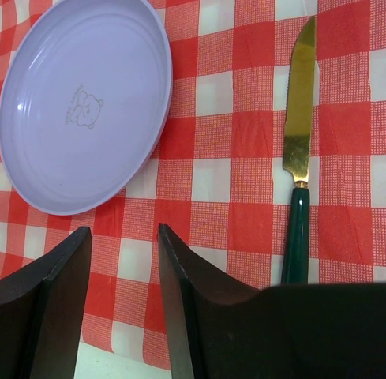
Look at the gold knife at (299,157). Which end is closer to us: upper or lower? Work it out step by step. Ends: lower (296,284); upper (301,19)
Axis, upper to lower (right, down, forward): [-0.06, 0.99, -0.15]
Result: the lower end
